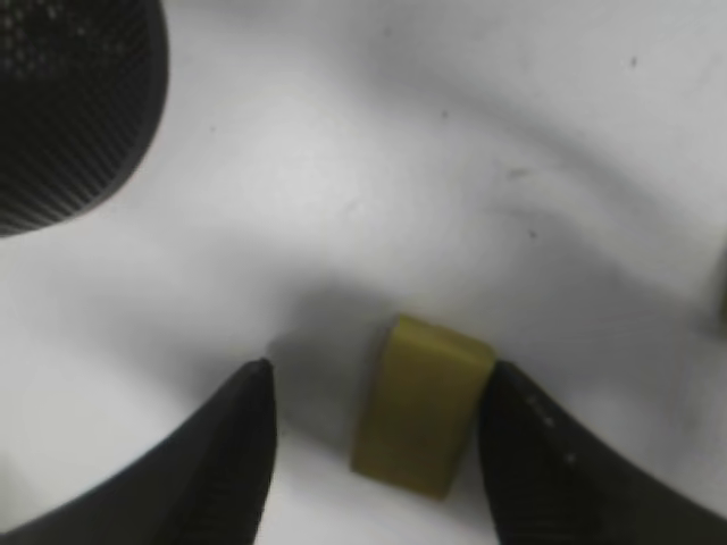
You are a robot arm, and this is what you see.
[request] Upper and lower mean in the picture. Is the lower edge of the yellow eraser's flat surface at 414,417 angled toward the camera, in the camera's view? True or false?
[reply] false
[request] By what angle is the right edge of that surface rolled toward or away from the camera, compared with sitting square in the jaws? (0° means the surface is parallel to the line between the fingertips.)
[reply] toward the camera by 7 degrees
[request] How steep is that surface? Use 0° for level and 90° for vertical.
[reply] 1 degree
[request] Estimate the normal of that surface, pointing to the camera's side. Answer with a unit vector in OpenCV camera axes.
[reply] x=-0.14, y=0.24, z=-0.96
